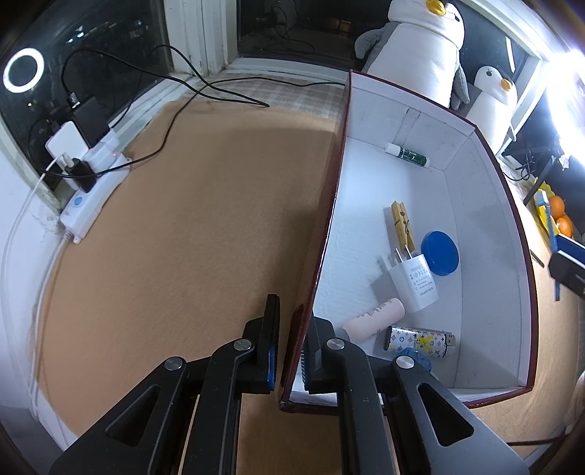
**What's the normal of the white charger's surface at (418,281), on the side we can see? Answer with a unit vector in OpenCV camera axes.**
(0.06, -0.45, -0.89)

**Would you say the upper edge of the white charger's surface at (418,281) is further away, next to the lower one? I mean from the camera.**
yes

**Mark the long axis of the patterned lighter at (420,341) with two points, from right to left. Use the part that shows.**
(455,347) and (384,335)

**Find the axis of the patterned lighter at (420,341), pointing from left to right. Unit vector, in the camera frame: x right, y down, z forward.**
(0.95, 0.29, -0.07)

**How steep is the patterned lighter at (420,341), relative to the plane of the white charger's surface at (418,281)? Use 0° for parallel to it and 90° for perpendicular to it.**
1 degree

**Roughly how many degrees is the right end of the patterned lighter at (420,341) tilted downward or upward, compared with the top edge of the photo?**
10 degrees down

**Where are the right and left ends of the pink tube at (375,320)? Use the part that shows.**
(402,303) and (347,336)

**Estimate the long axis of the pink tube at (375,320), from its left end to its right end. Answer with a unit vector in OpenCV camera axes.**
(0.91, -0.36, 0.20)

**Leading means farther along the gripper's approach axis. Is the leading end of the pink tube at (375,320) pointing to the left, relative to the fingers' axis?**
no

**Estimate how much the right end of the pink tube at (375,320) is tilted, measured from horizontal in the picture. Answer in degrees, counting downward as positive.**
-31

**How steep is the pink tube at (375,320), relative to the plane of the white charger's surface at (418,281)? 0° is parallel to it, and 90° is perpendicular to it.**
2 degrees

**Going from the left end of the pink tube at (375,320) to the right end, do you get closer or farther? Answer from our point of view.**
farther

